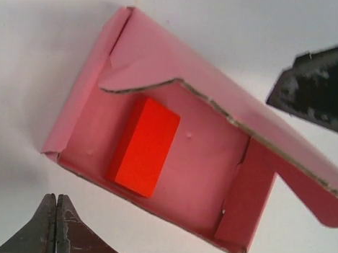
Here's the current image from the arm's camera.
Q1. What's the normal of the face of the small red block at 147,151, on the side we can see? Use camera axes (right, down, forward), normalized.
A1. (0.59, -0.08, -0.80)

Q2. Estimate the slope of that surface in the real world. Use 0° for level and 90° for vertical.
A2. 3 degrees

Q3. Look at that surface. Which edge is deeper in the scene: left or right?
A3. Right

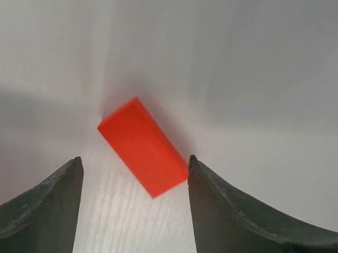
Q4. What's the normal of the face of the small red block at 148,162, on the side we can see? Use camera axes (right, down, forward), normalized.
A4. (-0.07, 0.30, -0.95)

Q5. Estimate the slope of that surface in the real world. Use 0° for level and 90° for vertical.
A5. 3 degrees

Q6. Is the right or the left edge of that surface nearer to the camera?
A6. Right

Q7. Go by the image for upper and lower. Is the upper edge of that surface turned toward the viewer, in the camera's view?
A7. Yes

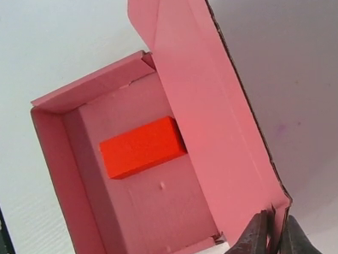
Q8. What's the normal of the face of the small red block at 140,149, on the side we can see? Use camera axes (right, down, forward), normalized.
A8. (-0.39, -0.12, -0.91)

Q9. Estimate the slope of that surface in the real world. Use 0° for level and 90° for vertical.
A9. 14 degrees

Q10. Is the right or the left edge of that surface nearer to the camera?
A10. Right

